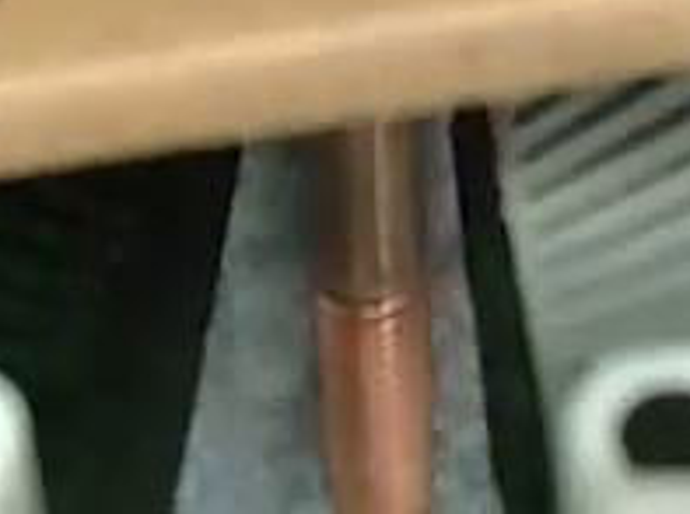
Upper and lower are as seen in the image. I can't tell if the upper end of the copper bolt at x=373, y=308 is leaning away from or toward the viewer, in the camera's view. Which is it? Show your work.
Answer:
Ends: upper x=371, y=120; lower x=375, y=512
Axis, lower to upper (right, down, forward): x=-0.02, y=-0.71, z=-0.71
Result: Toward the viewer.
